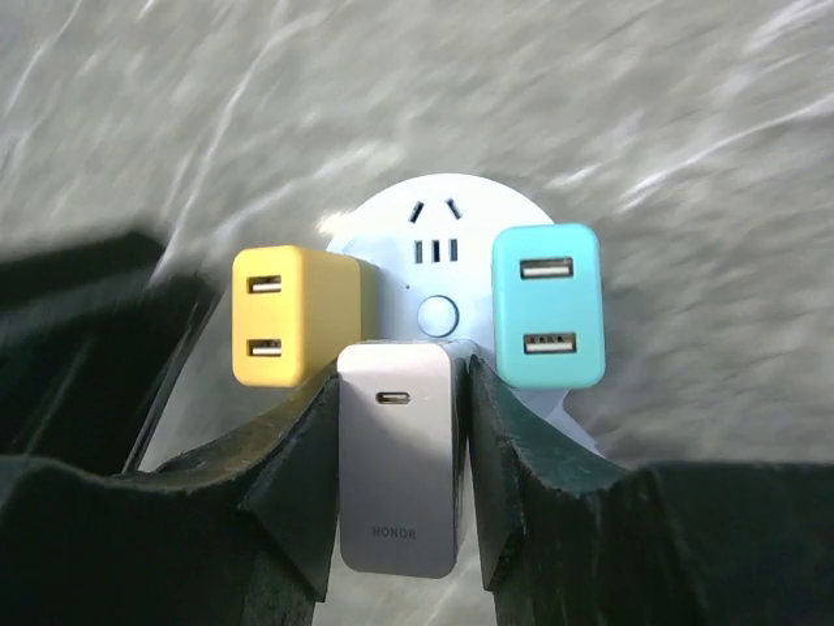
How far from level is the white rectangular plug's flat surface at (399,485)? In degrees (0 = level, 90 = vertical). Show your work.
Normal (right, down, forward): [-0.21, -0.09, -0.97]
Up: [-0.31, -0.03, -0.95]
Result: 7 degrees

